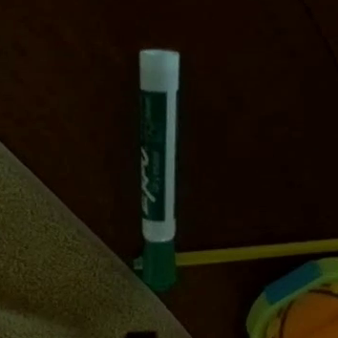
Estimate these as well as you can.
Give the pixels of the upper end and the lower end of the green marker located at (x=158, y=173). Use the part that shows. (x=159, y=50) and (x=158, y=291)
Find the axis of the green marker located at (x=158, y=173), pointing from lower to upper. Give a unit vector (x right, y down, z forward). (0.01, -0.96, -0.28)
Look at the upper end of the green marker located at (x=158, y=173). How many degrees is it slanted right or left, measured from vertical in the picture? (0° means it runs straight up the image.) 0 degrees
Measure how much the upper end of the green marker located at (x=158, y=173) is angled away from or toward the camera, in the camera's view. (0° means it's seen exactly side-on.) 17 degrees toward
